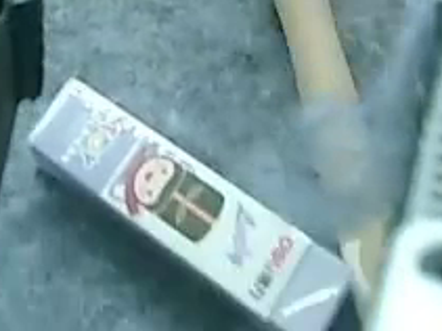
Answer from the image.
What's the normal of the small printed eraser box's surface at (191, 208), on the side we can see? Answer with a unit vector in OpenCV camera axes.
[0.03, -0.29, -0.96]

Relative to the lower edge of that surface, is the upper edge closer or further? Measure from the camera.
further

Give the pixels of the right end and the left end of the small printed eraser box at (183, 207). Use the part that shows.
(336, 314) and (46, 110)

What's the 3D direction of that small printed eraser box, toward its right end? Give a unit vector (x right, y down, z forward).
[0.84, 0.52, -0.13]

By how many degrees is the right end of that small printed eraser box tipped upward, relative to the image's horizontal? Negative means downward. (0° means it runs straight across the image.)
-35

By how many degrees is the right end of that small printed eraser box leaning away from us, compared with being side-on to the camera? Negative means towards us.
-9

